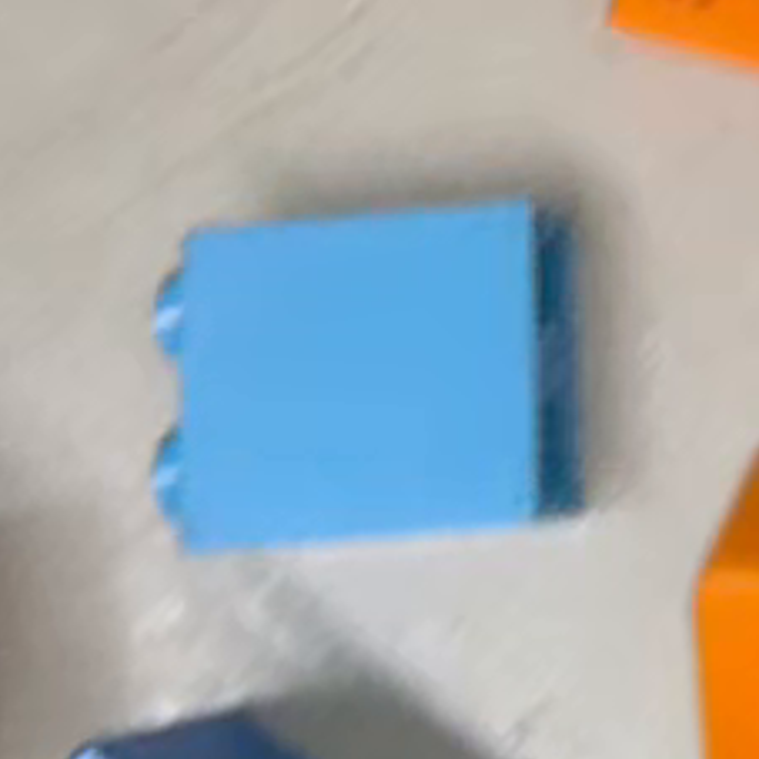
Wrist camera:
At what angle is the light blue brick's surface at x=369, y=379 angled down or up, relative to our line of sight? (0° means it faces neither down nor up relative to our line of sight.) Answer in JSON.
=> {"direction": "up", "degrees": 4}
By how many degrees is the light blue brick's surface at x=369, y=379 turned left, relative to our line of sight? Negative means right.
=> 21
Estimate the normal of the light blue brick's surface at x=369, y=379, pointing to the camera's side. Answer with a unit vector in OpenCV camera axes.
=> (-0.36, -0.06, -0.93)
